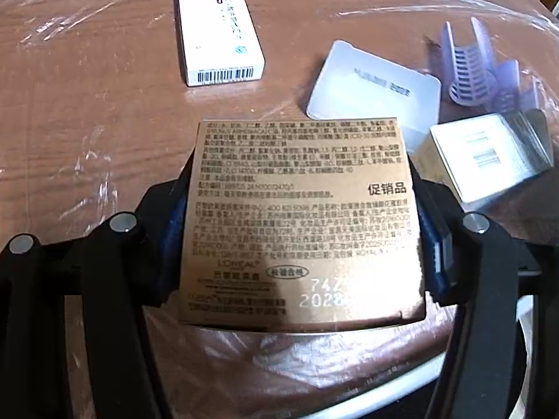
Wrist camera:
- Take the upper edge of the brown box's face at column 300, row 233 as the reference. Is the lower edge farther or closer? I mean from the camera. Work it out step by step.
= Normal (right, down, forward): (-0.01, -0.30, -0.95)
Result: Closer.
